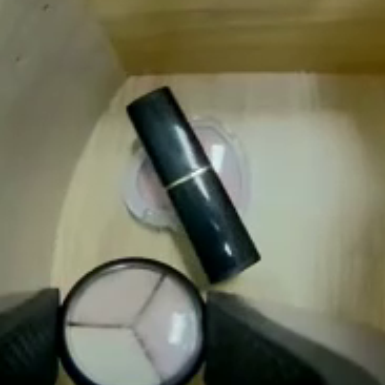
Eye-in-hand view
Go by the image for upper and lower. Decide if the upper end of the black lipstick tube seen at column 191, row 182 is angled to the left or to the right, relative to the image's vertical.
to the left
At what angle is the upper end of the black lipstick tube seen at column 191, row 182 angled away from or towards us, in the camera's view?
4° away from us
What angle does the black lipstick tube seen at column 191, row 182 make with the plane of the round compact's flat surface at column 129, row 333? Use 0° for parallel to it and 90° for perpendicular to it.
16°
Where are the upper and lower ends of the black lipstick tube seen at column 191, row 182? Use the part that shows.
column 144, row 94 and column 240, row 274
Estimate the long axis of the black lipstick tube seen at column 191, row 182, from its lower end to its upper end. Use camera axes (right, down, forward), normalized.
[-0.46, -0.89, 0.03]
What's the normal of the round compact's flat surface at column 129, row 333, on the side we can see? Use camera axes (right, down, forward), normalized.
[0.08, -0.38, -0.92]
